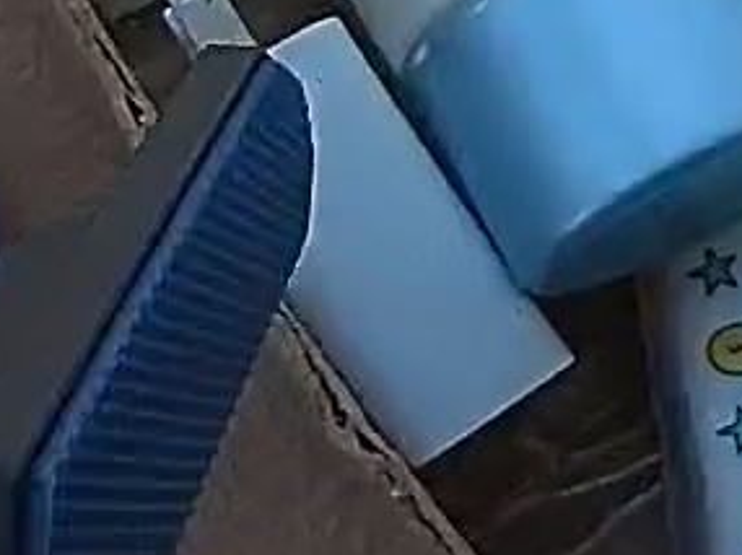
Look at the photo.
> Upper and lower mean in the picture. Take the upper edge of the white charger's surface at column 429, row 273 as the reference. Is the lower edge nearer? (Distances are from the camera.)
Yes
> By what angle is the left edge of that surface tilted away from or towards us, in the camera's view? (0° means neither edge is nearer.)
Towards us by 4°
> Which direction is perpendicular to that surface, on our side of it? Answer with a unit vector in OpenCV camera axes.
[0.04, -0.15, -0.99]
